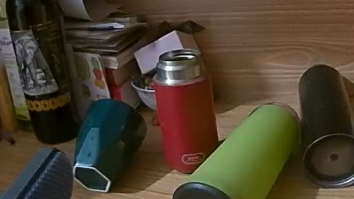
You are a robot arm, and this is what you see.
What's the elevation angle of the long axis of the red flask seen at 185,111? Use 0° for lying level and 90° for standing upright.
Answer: 85°
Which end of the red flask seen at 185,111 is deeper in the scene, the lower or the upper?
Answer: the lower end
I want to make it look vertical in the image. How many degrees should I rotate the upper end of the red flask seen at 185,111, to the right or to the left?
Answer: turn it to the right by 9°
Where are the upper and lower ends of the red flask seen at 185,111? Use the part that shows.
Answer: 176,50 and 196,171
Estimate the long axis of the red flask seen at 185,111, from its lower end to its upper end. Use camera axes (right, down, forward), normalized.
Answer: [-0.15, -0.94, -0.31]
